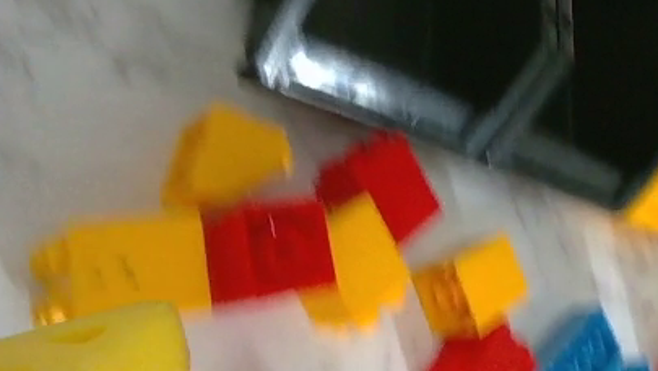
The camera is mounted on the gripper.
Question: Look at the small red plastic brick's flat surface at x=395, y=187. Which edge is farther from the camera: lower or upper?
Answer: the upper edge

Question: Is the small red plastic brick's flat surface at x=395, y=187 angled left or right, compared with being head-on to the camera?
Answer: right

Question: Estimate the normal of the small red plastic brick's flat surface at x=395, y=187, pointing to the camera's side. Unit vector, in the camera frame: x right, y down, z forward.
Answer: x=0.50, y=-0.23, z=-0.83

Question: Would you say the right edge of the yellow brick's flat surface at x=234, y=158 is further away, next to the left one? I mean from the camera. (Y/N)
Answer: Y

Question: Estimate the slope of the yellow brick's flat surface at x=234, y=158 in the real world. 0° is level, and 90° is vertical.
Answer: 1°

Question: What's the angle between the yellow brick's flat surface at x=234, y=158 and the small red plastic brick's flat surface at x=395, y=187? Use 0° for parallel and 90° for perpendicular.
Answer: 1°

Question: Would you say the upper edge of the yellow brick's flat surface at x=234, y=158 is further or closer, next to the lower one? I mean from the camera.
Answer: further

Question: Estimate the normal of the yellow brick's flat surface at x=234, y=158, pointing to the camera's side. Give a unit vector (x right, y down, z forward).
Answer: x=0.52, y=-0.22, z=-0.83

